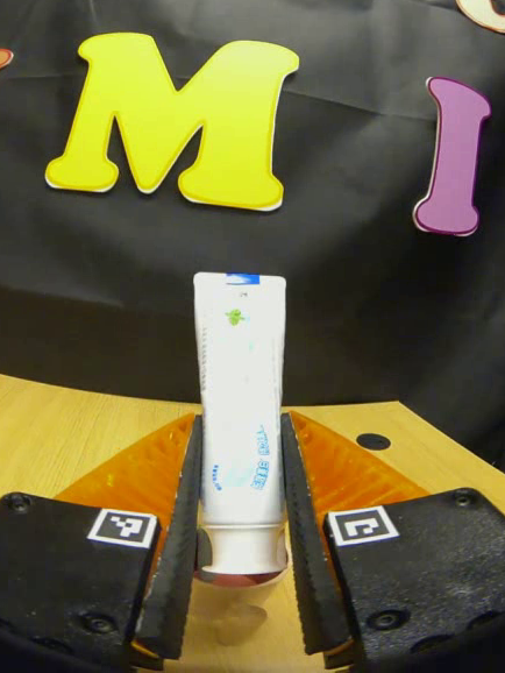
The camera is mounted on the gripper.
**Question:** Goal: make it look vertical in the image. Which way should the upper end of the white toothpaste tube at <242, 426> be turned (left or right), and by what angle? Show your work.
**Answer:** Ends: upper <242, 272>; lower <243, 574>
Result: 0°

